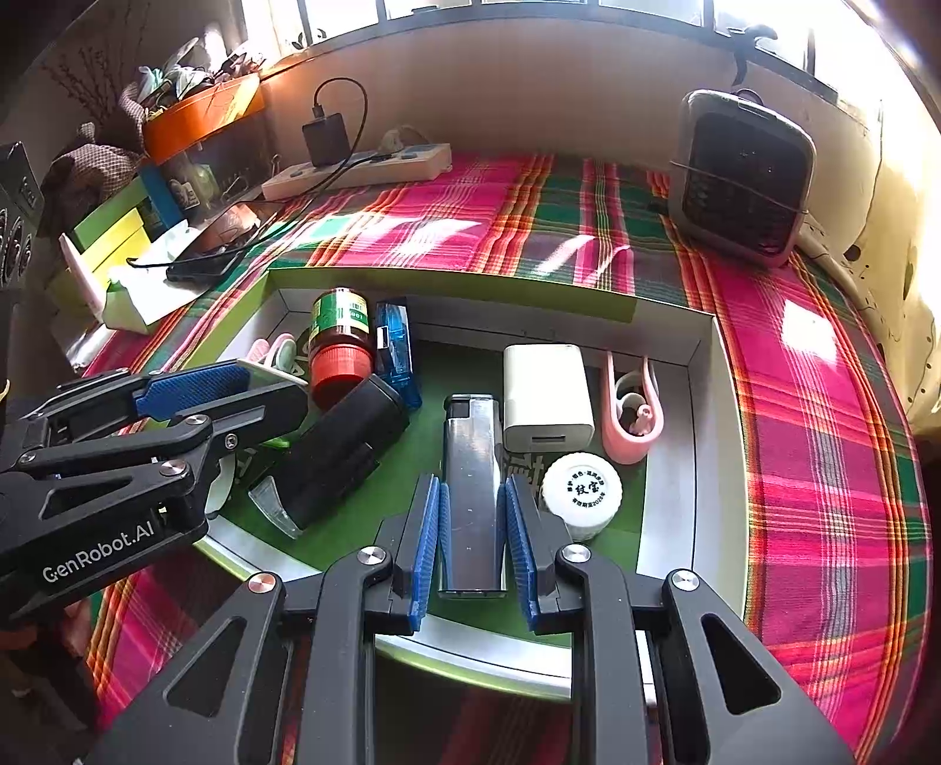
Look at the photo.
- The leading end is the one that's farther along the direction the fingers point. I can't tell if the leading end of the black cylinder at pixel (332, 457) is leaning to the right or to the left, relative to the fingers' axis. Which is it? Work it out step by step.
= Ends: upper (396, 393); lower (270, 522)
Axis, lower to upper (right, down, forward): [0.60, -0.65, 0.47]
Fingers: [-0.01, -0.22, 0.97]
Result: to the right
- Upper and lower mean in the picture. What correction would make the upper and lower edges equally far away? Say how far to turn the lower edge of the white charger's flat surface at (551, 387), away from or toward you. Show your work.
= Normal (right, down, forward): [-0.08, -0.63, -0.78]
Result: turn it 38 degrees away from me
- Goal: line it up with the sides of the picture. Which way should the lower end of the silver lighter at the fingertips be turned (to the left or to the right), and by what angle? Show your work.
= Ends: lower (475, 597); upper (469, 394)
Result: turn it 2 degrees to the left
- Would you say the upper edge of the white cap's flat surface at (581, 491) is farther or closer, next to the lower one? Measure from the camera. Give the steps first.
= Normal (right, down, forward): [-0.10, -0.61, -0.79]
Result: farther
